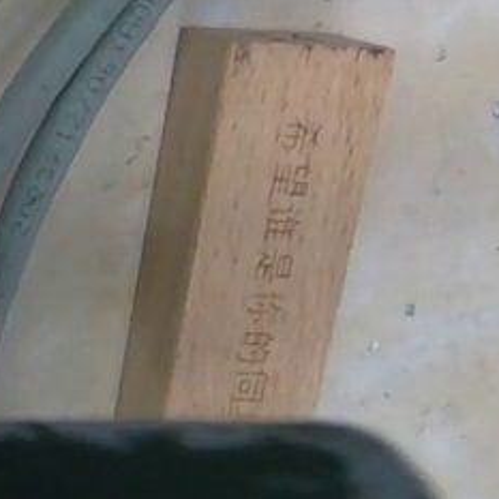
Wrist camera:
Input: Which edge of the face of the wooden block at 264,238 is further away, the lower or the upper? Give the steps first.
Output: Normal (right, down, forward): x=0.48, y=0.35, z=-0.80
Result: the lower edge
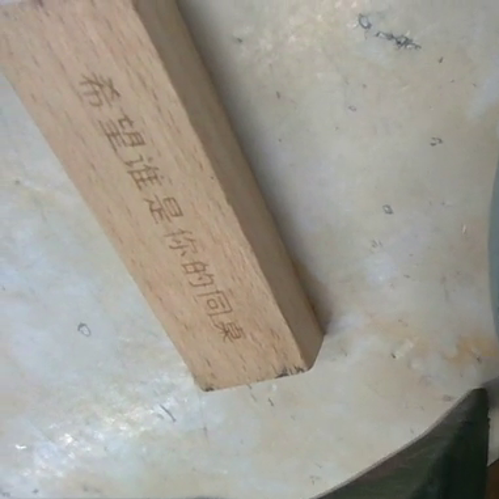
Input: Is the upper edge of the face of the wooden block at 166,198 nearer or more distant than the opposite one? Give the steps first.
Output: Normal (right, down, forward): x=-0.33, y=0.41, z=-0.85
Result: nearer
